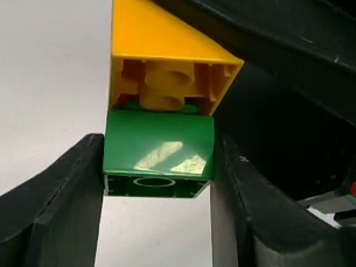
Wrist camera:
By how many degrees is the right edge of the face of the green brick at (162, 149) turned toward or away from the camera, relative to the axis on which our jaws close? away from the camera by 5 deg
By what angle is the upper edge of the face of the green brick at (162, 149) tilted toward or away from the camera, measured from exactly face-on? away from the camera by 12 deg
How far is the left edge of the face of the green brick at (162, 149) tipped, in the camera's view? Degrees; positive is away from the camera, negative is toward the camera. -4
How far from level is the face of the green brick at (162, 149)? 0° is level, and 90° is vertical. 32 deg
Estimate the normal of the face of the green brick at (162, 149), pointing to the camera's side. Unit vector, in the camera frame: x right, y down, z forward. x=0.10, y=-0.23, z=-0.97
